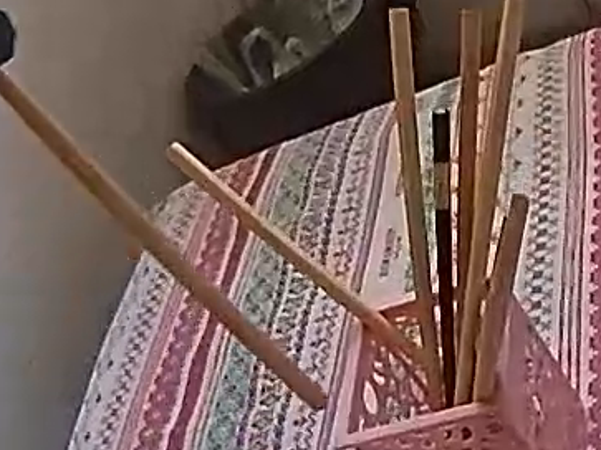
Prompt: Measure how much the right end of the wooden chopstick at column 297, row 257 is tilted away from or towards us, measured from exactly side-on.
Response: Towards by 3 deg.

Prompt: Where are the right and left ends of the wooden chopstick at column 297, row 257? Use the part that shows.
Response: column 427, row 367 and column 170, row 145

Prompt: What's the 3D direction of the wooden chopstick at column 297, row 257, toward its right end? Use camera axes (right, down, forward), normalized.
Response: [0.76, 0.65, -0.07]

